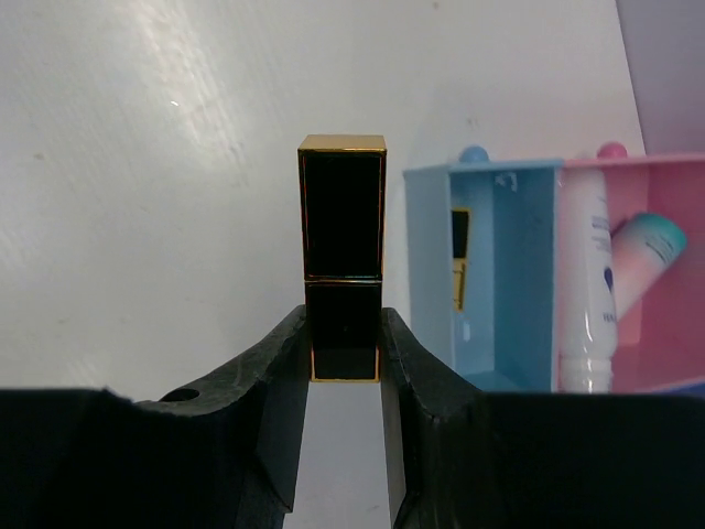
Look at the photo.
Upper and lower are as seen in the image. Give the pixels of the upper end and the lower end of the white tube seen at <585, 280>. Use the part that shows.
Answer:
<583, 170> and <586, 393>
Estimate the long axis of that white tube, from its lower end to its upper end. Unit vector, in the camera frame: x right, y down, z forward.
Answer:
(0.08, -0.98, 0.16)
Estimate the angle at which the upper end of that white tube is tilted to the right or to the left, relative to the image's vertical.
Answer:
1 degree to the left
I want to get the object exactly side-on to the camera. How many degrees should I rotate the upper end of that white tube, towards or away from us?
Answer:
turn it 9 degrees towards us
